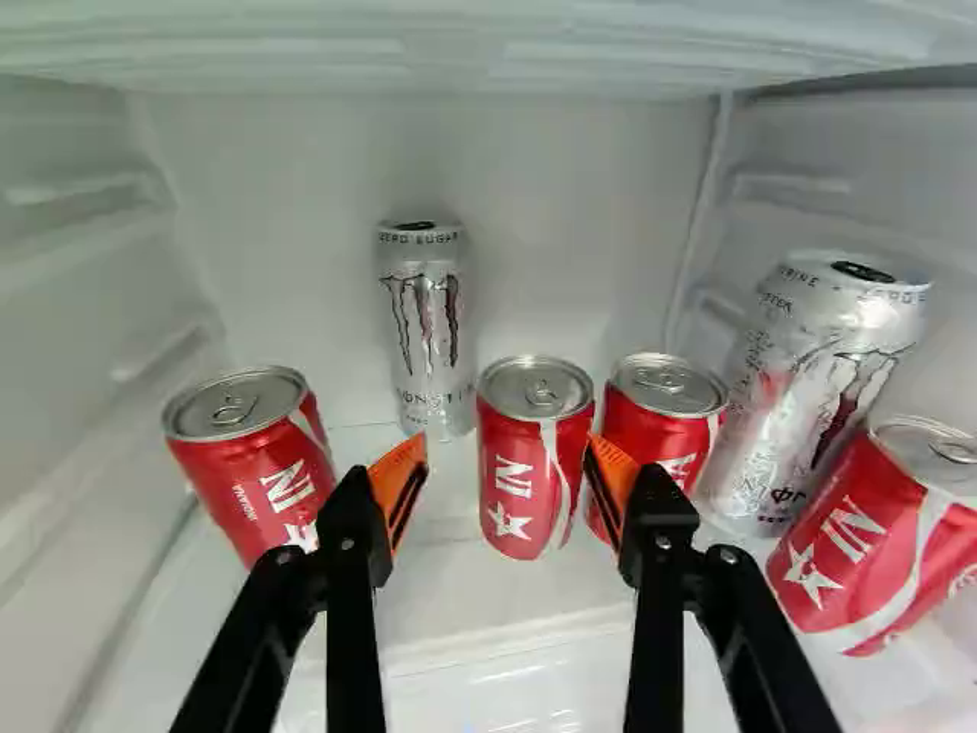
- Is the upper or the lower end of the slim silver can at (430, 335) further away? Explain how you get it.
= Ends: upper (412, 220); lower (446, 440)
Axis, lower to upper (right, down, forward): x=-0.05, y=-0.87, z=-0.49
Result: The lower end
